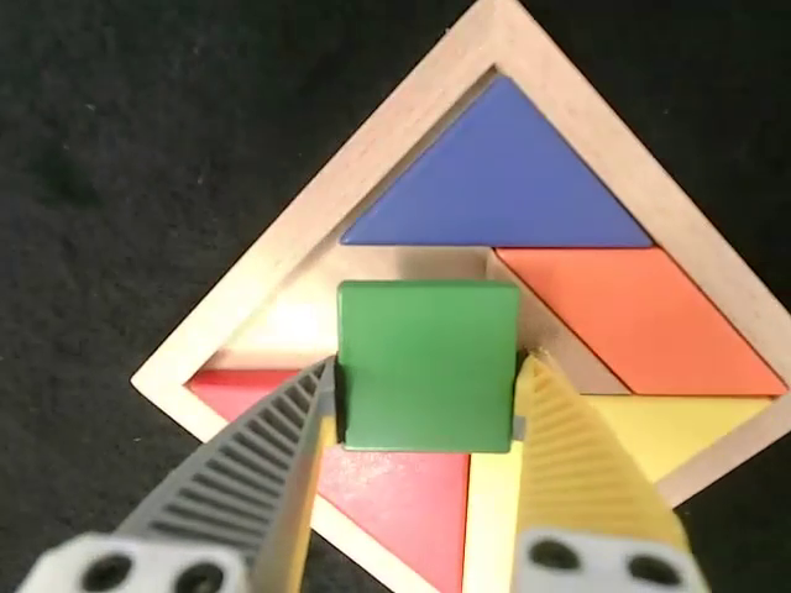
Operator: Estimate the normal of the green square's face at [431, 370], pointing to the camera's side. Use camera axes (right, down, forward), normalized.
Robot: (-0.07, 0.22, -0.97)
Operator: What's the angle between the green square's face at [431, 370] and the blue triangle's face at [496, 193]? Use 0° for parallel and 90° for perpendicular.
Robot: 12°
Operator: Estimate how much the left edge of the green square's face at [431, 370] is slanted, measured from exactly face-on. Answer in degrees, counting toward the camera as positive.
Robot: -1
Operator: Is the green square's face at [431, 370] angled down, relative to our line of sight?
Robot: yes
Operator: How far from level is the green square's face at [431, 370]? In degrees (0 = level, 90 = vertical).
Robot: 9°
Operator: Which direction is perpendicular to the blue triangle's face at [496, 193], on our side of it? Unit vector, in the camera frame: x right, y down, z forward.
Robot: (-0.07, 0.42, -0.90)
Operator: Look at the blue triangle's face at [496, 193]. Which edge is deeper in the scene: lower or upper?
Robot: the lower edge
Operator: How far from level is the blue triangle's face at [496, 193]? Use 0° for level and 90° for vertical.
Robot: 5°
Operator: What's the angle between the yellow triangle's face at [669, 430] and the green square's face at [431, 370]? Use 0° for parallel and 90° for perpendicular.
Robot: 10°
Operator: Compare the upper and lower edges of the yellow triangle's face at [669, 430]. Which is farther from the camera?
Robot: the lower edge
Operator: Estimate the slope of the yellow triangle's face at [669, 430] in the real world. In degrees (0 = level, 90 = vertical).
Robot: 2°
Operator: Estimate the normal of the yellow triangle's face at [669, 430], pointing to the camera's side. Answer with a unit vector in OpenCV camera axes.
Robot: (0.00, 0.37, -0.93)
